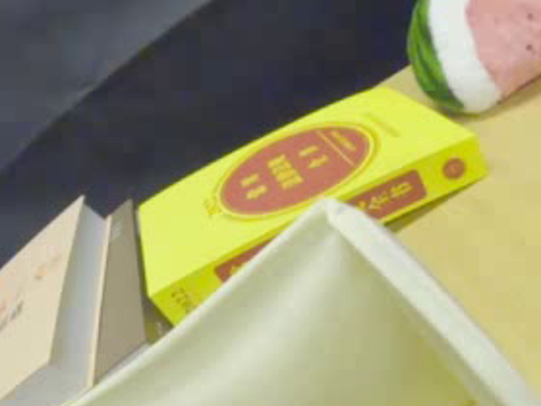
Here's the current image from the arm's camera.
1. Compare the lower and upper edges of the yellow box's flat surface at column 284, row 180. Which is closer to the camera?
the lower edge
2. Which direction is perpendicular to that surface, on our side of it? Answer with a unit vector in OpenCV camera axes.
x=-0.45, y=-0.73, z=-0.51
